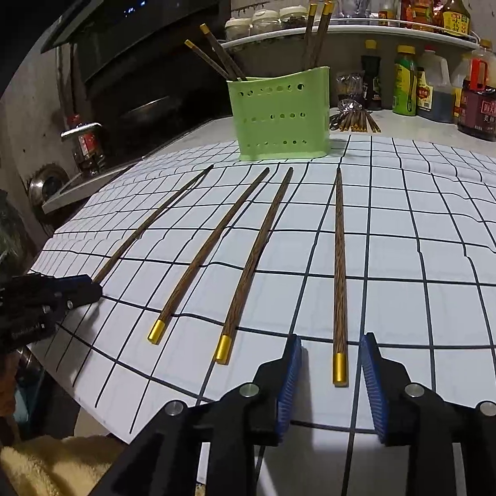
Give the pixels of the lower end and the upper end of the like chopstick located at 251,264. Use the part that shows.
220,364 and 292,167

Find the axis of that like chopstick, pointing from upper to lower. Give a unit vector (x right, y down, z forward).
x=-0.27, y=0.64, z=-0.72

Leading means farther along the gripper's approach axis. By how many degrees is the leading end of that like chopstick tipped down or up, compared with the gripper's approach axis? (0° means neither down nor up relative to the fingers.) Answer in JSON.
{"direction": "up", "degrees": 32}

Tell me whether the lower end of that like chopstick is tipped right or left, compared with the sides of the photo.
left

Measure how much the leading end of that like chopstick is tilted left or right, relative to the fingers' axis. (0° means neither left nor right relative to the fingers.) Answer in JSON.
{"direction": "right", "degrees": 3}

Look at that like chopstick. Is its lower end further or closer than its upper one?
closer

